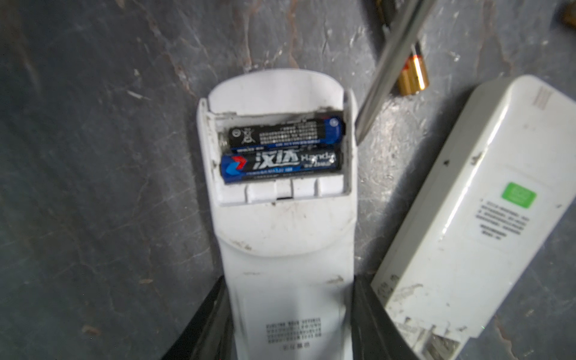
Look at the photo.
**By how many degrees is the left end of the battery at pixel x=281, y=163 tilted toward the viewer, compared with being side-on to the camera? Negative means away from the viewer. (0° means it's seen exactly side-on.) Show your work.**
Ends: left x=220, y=170; right x=341, y=156
Axis, right to left (right, down, forward): (-0.99, 0.11, -0.04)
Result: 1

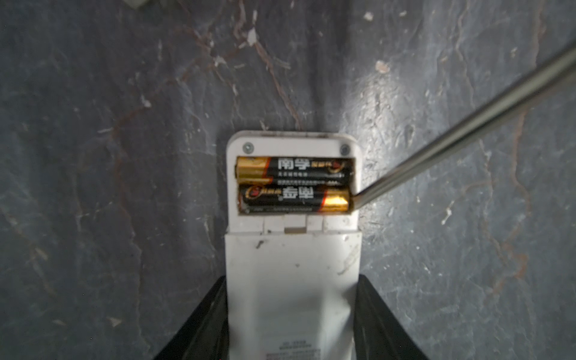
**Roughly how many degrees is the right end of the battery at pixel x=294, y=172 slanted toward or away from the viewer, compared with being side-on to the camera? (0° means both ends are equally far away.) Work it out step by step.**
Ends: right x=352, y=173; left x=235, y=170
Axis, left to right (right, down, forward): (1.00, 0.02, 0.10)
Result: away by 8°

